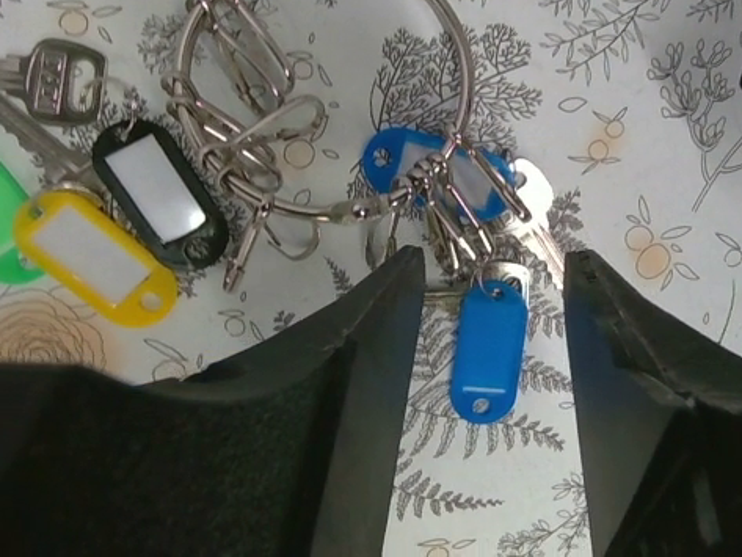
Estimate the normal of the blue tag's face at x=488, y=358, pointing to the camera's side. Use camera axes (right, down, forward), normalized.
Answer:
(-0.12, 0.28, -0.95)
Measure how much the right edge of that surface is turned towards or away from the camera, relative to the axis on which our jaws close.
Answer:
5 degrees away.
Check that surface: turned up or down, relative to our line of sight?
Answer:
Down.
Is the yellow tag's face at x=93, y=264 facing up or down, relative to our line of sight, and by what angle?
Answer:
15 degrees down.
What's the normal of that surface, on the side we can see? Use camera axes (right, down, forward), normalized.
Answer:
(0.09, 0.29, -0.95)
